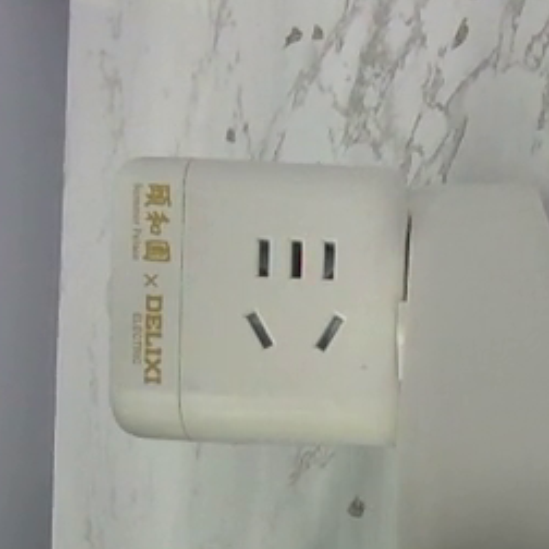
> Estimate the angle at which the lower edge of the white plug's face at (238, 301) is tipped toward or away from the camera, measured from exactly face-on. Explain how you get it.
Normal (right, down, forward): x=-0.30, y=-0.20, z=-0.93
Result: toward by 10 degrees
